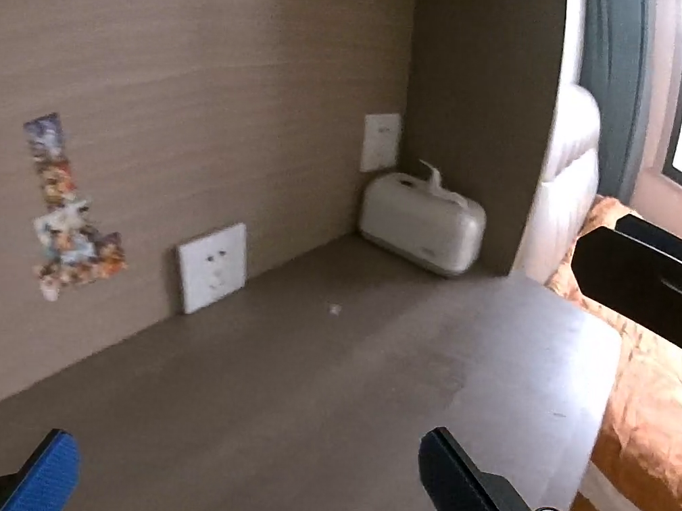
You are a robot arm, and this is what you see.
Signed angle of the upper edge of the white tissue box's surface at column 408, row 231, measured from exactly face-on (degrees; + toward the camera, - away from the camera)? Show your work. Normal (right, down, forward): x=-0.58, y=0.27, z=-0.77
Result: 14
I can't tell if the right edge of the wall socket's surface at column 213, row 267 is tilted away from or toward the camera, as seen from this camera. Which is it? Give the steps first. Normal (right, down, forward): x=0.78, y=0.39, z=-0.48
Result: Away from the camera.
